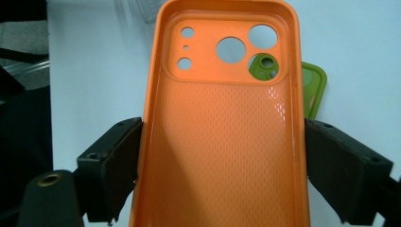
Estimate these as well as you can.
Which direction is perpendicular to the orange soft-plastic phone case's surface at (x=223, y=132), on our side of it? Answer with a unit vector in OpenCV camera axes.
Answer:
x=-0.04, y=-0.23, z=-0.97
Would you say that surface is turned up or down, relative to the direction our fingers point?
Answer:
up
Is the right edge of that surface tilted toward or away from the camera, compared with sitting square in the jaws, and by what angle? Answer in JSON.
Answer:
{"direction": "toward", "degrees": 3}
